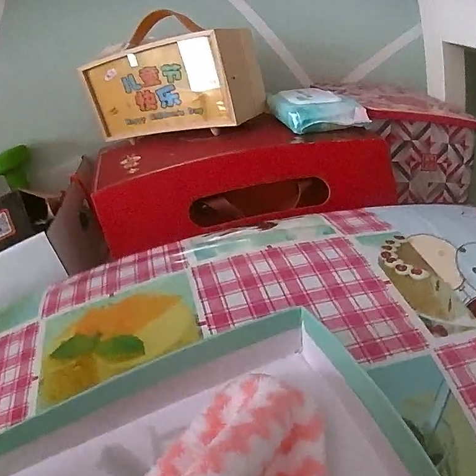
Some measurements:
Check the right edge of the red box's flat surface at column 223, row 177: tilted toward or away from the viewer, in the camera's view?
away from the viewer

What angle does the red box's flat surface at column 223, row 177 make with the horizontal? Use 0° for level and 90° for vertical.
68°

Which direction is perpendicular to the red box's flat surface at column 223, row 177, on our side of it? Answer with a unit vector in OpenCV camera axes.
[0.18, 0.09, -0.98]

